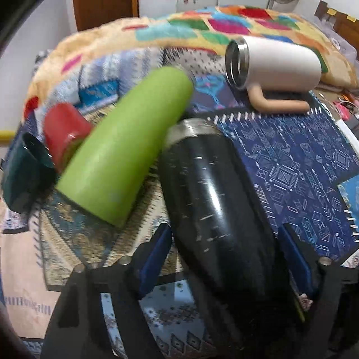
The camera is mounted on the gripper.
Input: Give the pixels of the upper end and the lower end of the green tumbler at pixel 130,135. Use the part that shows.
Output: 186,68 and 90,212
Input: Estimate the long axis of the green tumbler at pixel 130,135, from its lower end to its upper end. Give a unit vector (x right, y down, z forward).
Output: [0.35, -0.85, 0.39]
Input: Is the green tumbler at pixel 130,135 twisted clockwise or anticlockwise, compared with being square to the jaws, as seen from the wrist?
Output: Clockwise.
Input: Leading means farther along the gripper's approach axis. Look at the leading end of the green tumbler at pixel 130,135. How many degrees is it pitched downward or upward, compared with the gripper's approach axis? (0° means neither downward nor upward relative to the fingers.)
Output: Upward by 47 degrees.
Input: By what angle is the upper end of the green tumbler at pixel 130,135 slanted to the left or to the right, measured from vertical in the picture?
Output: To the right by 34 degrees.
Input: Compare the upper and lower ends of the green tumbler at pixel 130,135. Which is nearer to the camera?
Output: The lower end.
